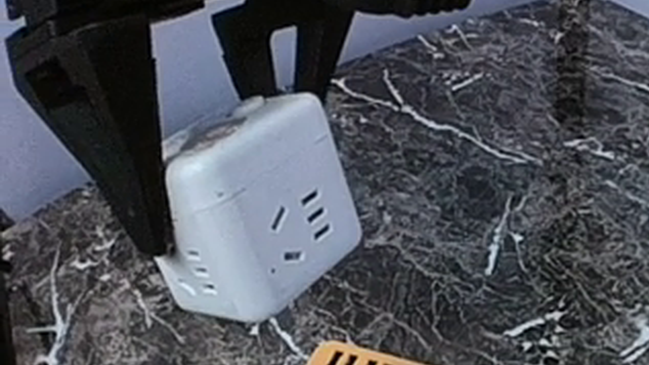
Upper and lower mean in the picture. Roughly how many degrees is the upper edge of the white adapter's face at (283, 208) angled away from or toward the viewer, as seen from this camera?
toward the viewer by 2°

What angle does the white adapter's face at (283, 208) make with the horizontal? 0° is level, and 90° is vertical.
75°

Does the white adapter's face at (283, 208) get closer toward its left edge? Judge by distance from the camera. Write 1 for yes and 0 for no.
1

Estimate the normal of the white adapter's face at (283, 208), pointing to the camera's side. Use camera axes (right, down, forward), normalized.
[0.66, 0.01, -0.75]

